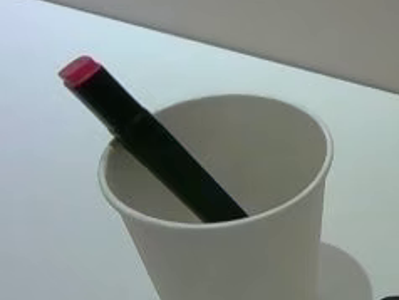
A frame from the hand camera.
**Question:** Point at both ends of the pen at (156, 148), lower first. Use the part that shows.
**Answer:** (233, 227) and (71, 61)

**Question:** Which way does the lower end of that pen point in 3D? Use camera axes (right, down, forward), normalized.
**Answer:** [0.59, 0.70, 0.40]

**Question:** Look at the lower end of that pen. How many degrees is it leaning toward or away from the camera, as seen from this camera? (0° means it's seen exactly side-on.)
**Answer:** 22 degrees away from the camera

